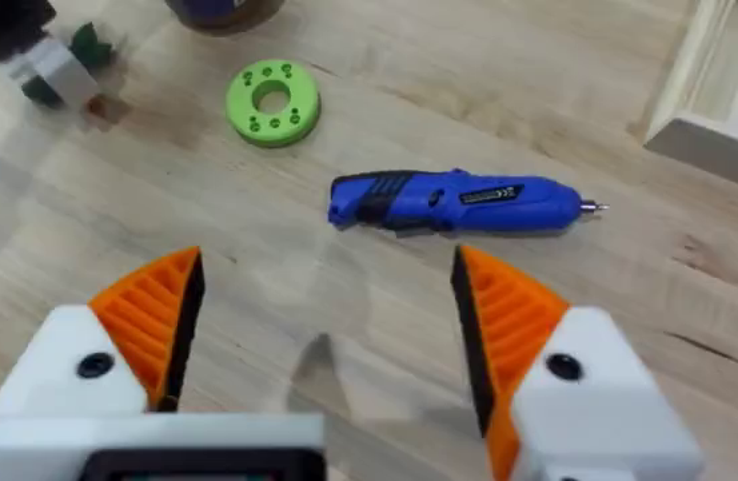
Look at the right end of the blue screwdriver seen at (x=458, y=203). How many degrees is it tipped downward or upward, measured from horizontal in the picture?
2 degrees down

